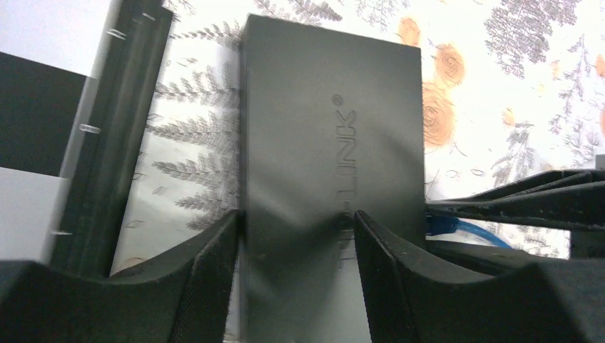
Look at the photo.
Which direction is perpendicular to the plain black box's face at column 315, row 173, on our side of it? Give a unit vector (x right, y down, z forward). x=0.35, y=-0.08, z=-0.93
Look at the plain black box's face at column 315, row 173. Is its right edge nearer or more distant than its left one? more distant
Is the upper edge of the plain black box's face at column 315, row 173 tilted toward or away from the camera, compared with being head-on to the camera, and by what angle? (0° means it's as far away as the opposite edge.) away by 5 degrees
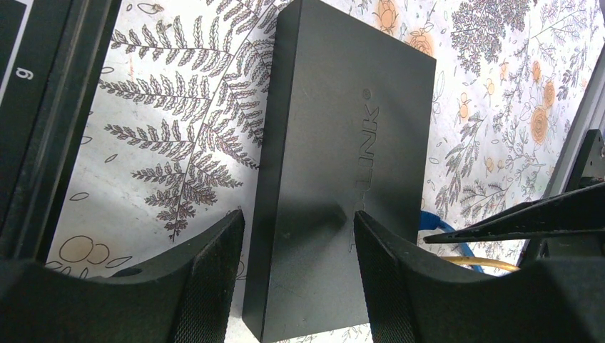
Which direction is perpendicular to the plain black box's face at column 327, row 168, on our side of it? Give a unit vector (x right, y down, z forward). x=0.48, y=0.01, z=-0.88
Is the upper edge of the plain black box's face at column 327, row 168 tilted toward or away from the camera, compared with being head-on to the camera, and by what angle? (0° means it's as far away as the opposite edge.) 0 degrees
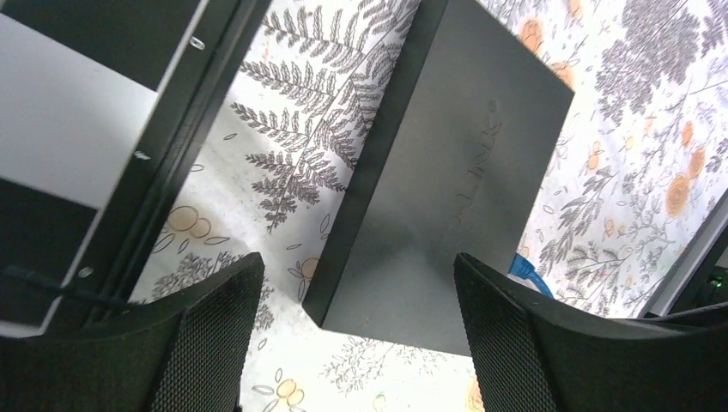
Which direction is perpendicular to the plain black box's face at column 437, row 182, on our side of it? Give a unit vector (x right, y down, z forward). x=0.46, y=0.15, z=-0.88
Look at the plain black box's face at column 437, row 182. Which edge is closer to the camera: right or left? left
